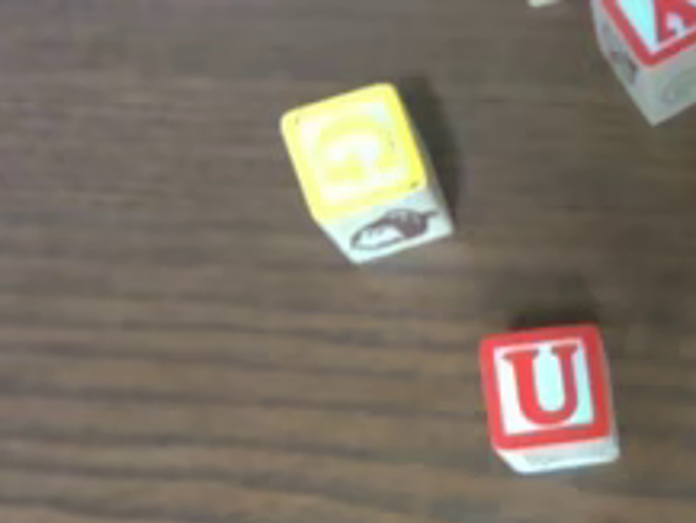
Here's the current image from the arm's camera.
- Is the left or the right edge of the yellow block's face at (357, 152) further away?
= the left edge
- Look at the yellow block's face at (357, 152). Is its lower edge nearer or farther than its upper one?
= nearer
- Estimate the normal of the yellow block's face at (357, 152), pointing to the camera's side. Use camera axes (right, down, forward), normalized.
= [-0.30, -0.30, -0.91]
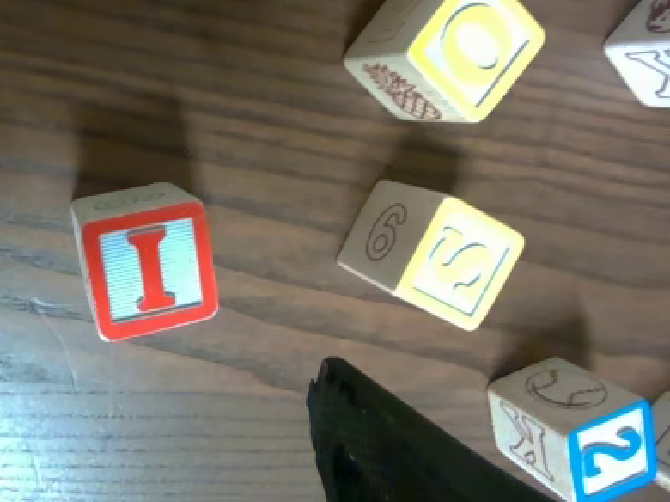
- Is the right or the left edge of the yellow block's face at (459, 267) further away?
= the right edge
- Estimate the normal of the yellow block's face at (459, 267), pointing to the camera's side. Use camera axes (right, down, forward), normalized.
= [0.46, 0.28, -0.84]
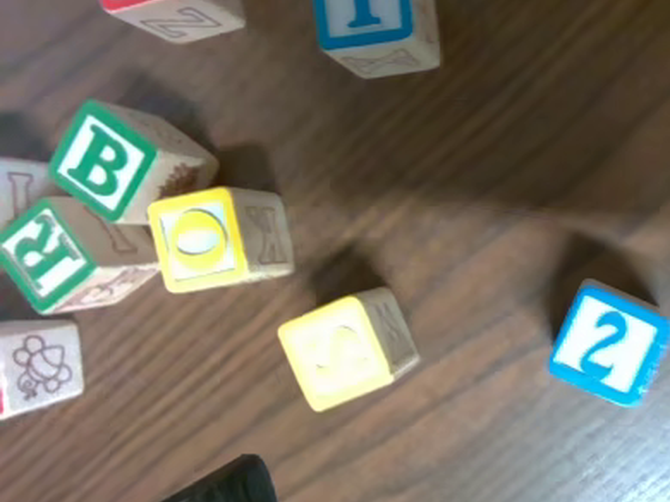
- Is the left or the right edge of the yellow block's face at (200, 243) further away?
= the left edge
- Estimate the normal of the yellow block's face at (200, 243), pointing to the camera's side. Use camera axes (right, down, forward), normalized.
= [-0.42, 0.02, -0.91]
